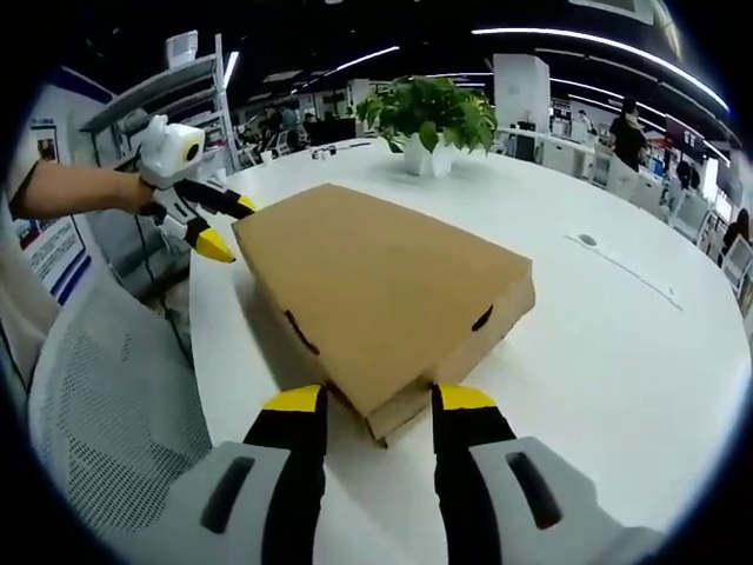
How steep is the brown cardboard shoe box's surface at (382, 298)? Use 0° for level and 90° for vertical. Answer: 2 degrees
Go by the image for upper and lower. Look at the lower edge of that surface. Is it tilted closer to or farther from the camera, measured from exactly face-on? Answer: closer
